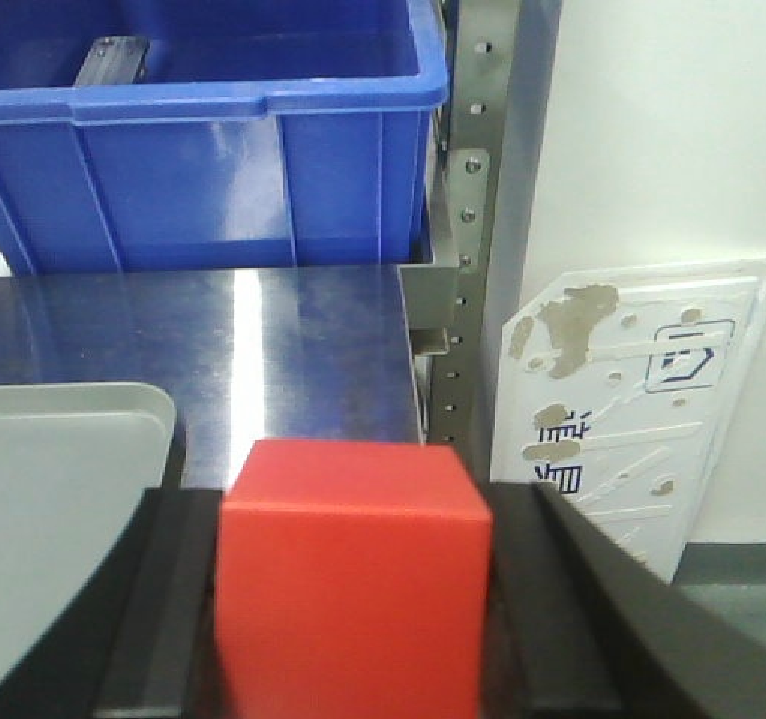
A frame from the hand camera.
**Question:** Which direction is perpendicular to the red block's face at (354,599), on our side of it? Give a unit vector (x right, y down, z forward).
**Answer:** [0.09, 0.19, -0.98]

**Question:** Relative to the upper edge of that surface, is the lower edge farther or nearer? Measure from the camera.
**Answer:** farther

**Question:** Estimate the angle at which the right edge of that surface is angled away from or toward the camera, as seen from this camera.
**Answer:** 3° away

